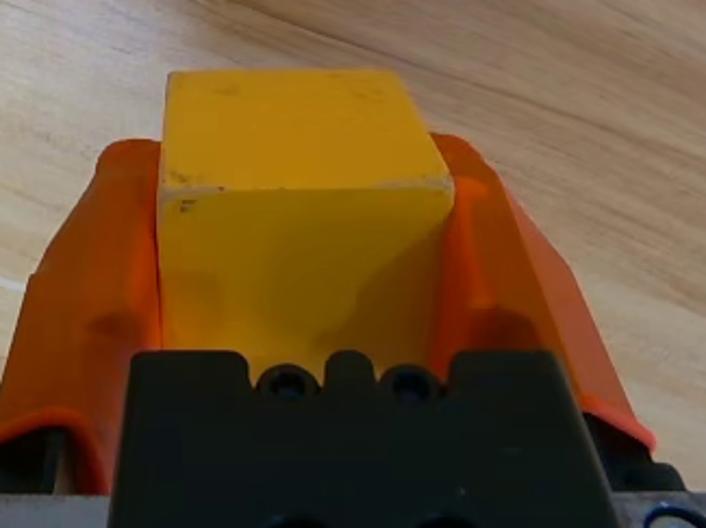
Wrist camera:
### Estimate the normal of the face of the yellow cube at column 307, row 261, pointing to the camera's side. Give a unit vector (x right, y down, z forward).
[0.14, 0.59, -0.79]

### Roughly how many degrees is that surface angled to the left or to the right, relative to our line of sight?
To the right by 7 degrees.

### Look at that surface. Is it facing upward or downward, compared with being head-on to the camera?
Downward.

